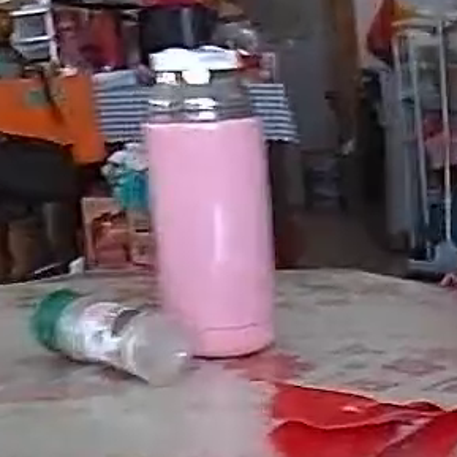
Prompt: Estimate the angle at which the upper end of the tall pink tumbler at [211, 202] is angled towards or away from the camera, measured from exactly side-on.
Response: Towards the camera by 6 deg

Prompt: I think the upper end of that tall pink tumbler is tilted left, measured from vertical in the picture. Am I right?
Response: Yes

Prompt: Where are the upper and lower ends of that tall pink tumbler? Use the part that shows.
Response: [187, 49] and [230, 357]

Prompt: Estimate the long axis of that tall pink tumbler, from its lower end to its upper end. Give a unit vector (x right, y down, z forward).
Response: [-0.10, -0.99, -0.14]

